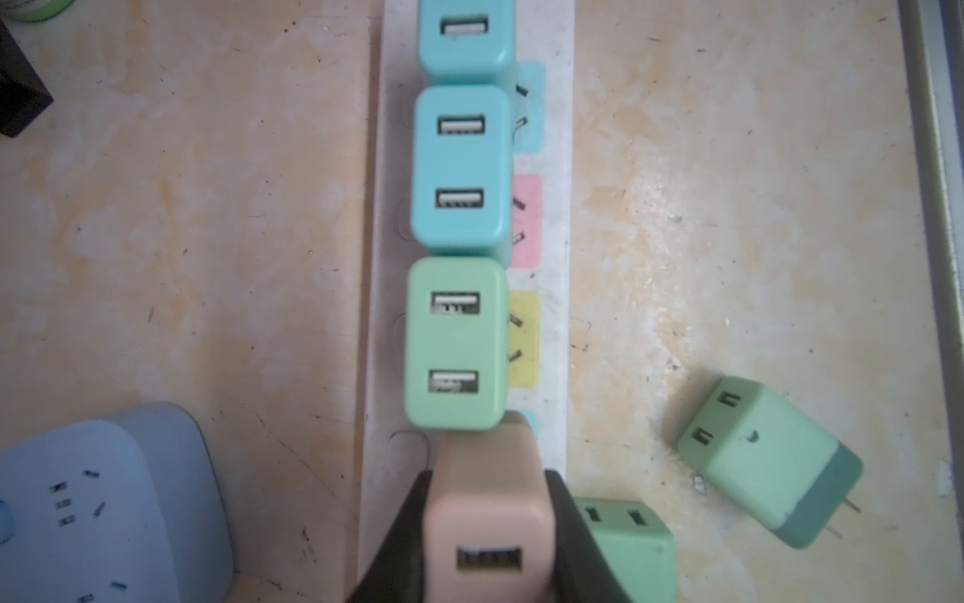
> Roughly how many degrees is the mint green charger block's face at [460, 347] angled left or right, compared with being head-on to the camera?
Left by 7°
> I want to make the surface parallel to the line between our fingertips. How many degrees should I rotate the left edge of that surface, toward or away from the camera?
Turn it toward the camera by 3°
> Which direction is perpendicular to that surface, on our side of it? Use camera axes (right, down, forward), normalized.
(-0.06, -0.05, -1.00)
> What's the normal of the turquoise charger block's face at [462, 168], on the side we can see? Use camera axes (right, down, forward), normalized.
(-0.06, -0.07, -1.00)
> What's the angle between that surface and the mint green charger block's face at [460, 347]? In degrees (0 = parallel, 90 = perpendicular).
1°
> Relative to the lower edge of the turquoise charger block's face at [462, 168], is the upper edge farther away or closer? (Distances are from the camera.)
Farther away
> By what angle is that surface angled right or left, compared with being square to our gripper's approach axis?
Left by 3°
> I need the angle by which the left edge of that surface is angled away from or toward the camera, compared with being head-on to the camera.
Away by 7°
